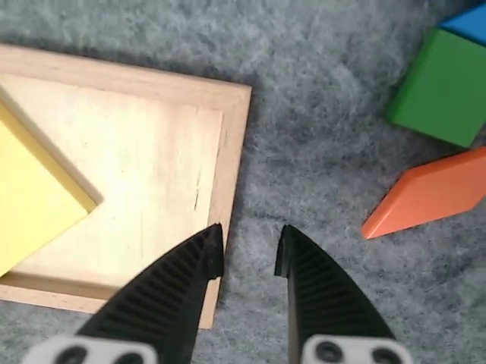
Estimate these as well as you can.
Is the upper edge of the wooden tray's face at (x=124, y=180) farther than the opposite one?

no

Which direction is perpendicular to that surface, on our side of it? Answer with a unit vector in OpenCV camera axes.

(-0.03, 0.37, -0.93)

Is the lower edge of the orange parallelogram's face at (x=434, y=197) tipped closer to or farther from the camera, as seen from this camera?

farther

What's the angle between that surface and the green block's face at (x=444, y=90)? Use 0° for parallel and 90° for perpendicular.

5°

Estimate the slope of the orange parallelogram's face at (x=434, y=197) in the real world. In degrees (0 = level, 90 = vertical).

6°

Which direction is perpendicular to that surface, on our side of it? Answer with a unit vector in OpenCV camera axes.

(0.02, 0.46, -0.89)

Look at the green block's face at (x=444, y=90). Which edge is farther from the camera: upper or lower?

lower

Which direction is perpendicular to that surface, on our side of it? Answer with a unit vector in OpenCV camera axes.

(-0.01, 0.39, -0.92)

